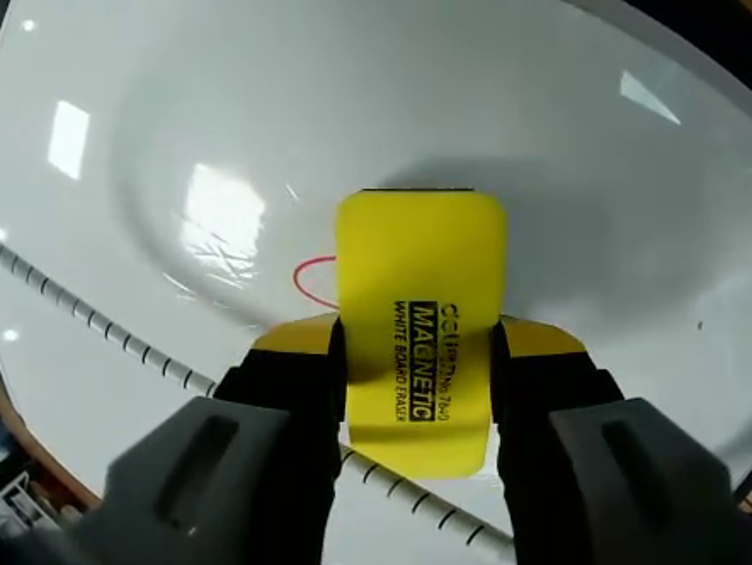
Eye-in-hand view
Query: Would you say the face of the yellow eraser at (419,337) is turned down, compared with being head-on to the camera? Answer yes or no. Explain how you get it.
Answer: Normal (right, down, forward): [-0.09, 0.27, -0.96]
Result: Yes
